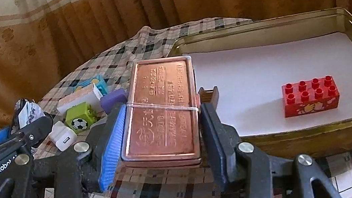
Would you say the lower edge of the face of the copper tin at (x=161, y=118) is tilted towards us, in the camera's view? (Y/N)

Y

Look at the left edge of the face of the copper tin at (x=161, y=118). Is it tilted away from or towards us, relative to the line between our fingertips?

Away

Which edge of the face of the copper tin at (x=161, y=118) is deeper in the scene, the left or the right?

Left

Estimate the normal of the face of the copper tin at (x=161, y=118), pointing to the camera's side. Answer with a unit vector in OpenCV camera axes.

[-0.10, -0.55, -0.83]

